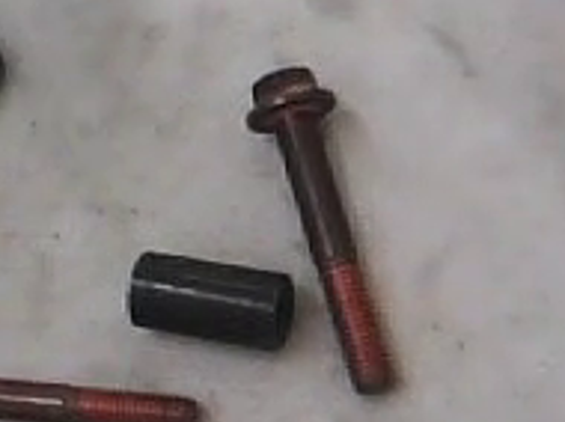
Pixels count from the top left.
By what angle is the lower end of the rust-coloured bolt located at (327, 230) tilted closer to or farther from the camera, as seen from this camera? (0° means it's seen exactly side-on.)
closer by 14 degrees
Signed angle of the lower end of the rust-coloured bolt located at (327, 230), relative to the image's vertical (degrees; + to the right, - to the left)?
18
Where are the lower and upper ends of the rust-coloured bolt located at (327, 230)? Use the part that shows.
(380, 393) and (277, 70)
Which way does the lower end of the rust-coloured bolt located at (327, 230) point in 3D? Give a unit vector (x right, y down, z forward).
[0.28, 0.93, -0.25]
